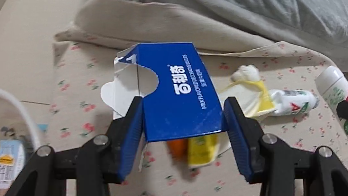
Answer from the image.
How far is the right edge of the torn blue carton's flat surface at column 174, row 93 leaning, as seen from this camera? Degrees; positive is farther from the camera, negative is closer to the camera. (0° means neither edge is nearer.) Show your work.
Normal (right, down, forward): x=0.09, y=-0.56, z=-0.82
Result: 7

